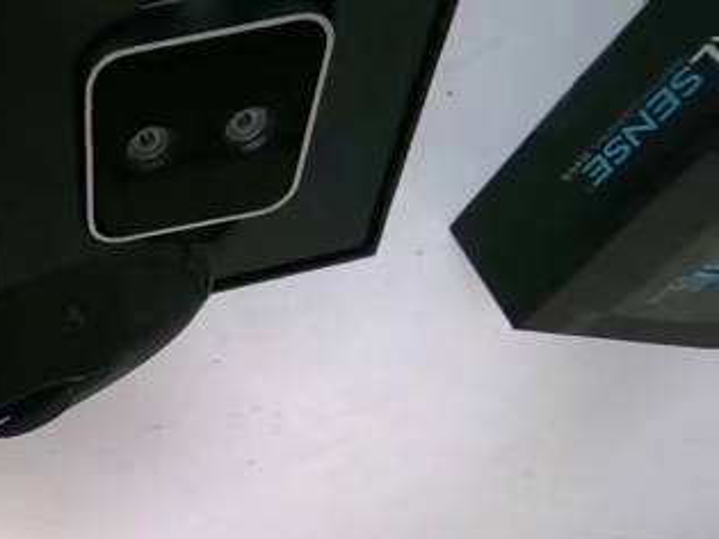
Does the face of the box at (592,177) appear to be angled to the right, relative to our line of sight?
no
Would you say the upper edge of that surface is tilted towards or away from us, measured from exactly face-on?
away from us
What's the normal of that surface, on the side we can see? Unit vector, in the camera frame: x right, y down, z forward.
x=-0.66, y=-0.09, z=-0.74
